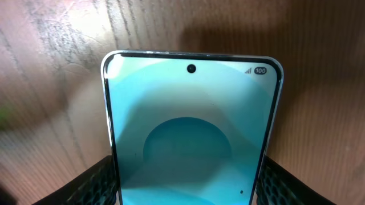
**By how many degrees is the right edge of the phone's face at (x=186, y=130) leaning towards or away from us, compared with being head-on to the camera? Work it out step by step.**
Normal (right, down, forward): x=-0.05, y=0.35, z=-0.94
Result: 2 degrees towards

